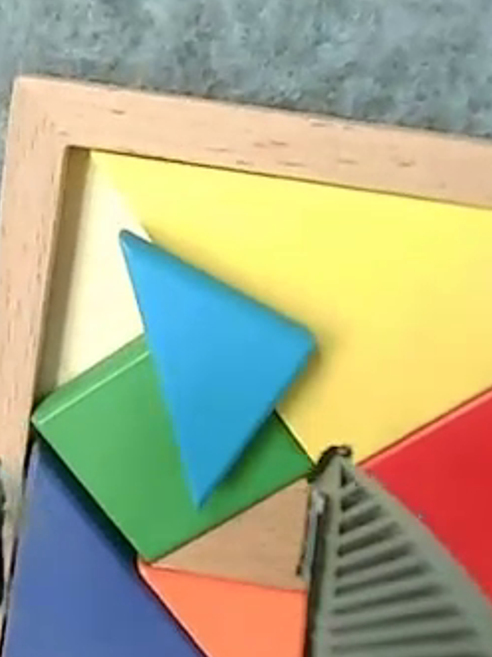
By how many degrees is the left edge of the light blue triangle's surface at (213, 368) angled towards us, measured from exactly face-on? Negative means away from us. -3
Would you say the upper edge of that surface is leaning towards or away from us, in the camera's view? Towards
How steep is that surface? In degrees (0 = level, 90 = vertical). 5°
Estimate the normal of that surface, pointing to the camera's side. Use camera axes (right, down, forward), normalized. (-0.01, 0.34, -0.94)
